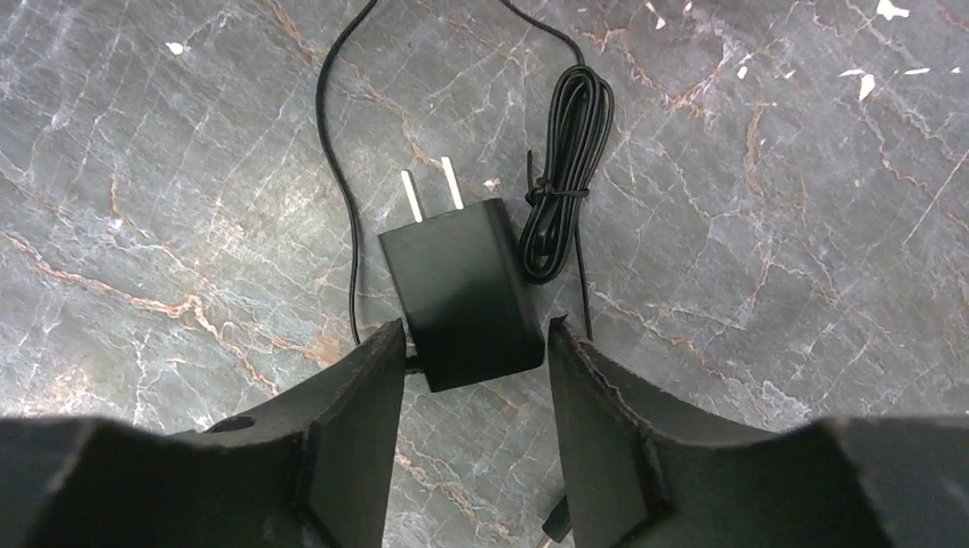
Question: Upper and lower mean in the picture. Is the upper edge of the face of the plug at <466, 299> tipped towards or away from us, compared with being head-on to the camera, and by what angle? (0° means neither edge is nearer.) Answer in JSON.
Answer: {"direction": "towards", "degrees": 10}

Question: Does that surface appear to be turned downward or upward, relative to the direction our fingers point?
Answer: up

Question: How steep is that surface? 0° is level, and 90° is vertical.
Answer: 3°

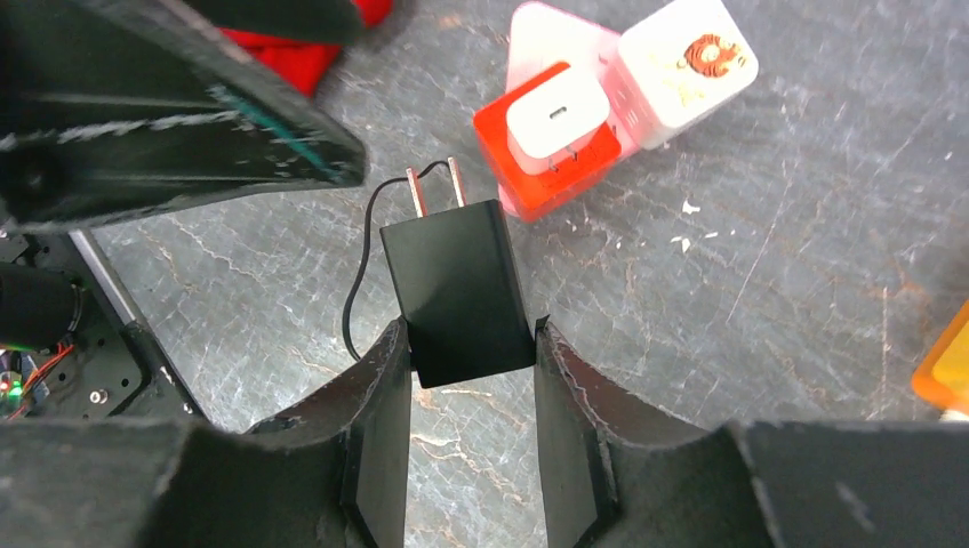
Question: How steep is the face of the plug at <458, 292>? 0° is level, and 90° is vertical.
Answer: 15°

